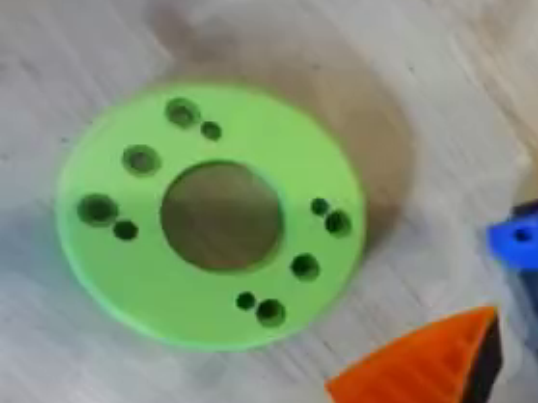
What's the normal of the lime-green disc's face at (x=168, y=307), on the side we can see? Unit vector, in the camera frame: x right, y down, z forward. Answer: [0.16, -0.02, -0.99]
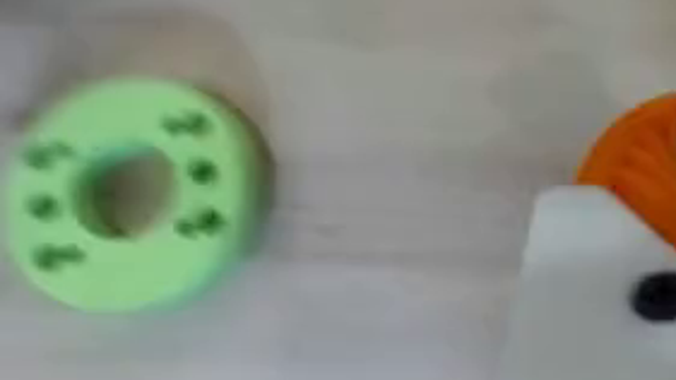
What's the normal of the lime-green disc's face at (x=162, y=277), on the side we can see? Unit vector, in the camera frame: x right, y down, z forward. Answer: [-0.33, -0.12, -0.94]
